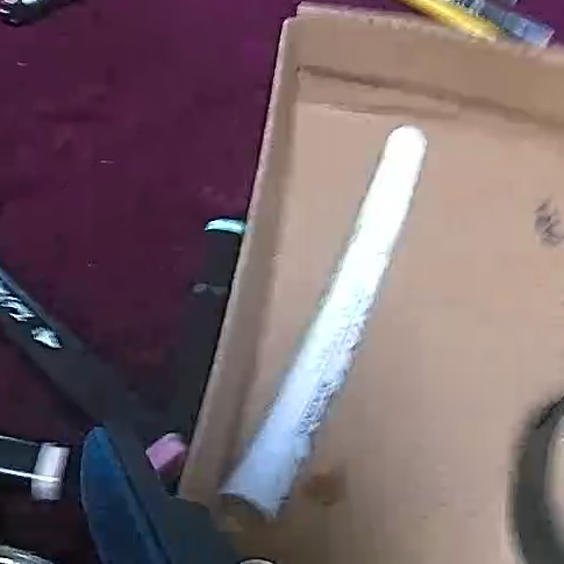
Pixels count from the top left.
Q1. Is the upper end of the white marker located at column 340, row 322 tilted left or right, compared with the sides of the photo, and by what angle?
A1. Right by 24°

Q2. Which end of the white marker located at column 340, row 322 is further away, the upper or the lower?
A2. The upper end

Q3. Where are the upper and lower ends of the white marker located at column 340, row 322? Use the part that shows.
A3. column 413, row 126 and column 244, row 508

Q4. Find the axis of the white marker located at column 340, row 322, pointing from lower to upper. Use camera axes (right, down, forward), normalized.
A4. [0.38, -0.68, 0.63]

